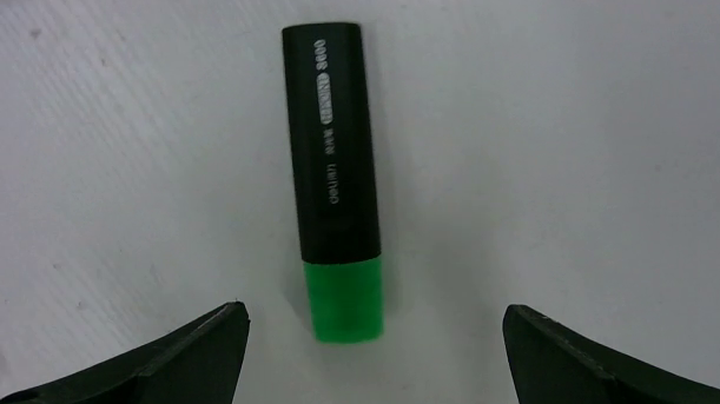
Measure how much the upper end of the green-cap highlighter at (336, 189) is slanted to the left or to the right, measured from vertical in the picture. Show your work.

Ends: upper (318, 23); lower (353, 342)
Result: to the left by 6°

